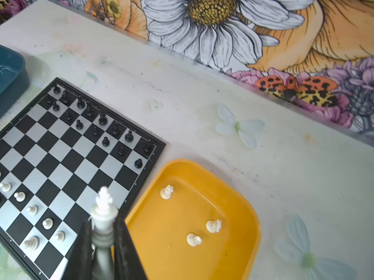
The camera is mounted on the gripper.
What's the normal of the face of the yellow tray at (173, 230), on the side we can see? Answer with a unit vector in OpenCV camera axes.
(0.33, -0.43, -0.84)
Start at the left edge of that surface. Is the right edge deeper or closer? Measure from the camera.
deeper
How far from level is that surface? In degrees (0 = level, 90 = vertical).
1°
